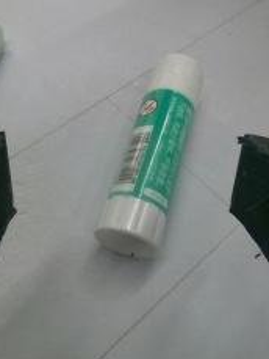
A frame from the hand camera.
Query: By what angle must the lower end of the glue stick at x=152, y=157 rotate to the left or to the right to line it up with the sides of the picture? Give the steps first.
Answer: Ends: lower x=121, y=253; upper x=186, y=55
Result: Turn it 18° to the right
